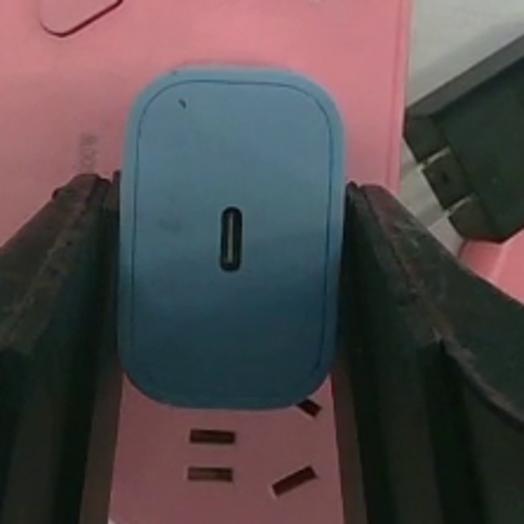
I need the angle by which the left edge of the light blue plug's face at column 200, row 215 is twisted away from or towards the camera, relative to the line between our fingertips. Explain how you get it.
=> Normal (right, down, forward): (0.10, 0.27, -0.96)
Line between the fingertips: (1.00, 0.00, 0.02)
Result: towards by 4°
